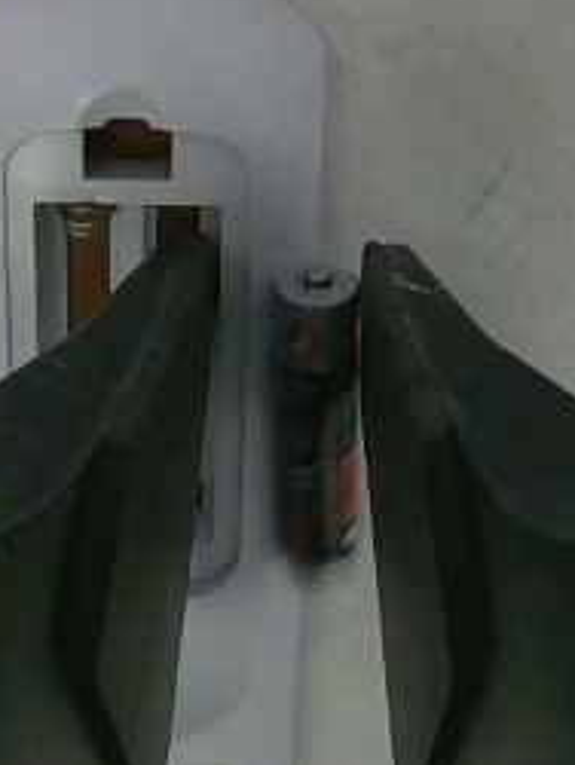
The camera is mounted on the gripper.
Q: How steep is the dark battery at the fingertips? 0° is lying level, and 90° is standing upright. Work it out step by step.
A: Ends: lower column 321, row 564; upper column 312, row 267
Axis, upper to lower (right, down, forward): x=0.04, y=0.82, z=0.57
Up: x=0.02, y=0.47, z=-0.88
Result: 6 deg.
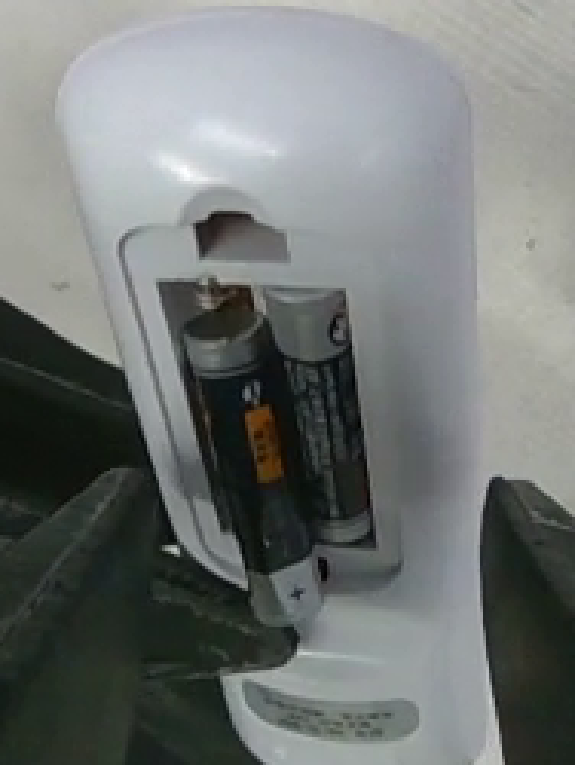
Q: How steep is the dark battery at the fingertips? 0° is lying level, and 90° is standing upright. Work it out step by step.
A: Ends: upper column 305, row 282; lower column 347, row 542
Axis, lower to upper (right, down, forward): x=-0.14, y=-0.73, z=-0.67
Up: x=-0.39, y=0.35, z=-0.85
Result: 22 deg.
